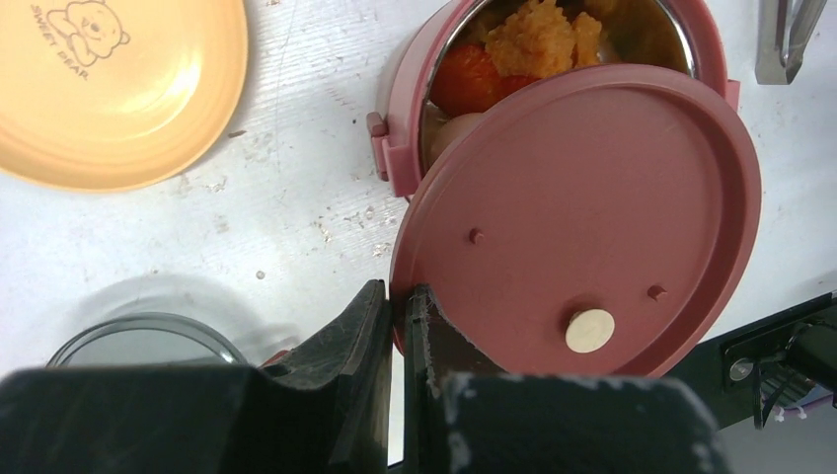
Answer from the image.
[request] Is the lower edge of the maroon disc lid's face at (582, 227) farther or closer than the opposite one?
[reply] Farther.
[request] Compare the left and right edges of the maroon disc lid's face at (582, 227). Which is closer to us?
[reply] The left edge.
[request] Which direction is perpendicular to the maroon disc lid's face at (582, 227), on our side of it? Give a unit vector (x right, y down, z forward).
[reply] x=0.22, y=0.39, z=-0.89
